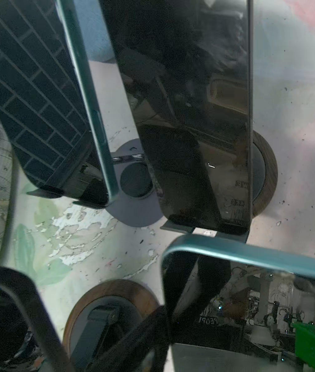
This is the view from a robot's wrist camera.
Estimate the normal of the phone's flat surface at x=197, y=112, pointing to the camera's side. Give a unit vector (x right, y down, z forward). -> (-0.54, 0.54, -0.64)
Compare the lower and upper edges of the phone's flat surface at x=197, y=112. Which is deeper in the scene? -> Lower
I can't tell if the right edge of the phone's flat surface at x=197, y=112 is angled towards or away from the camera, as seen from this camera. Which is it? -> Towards
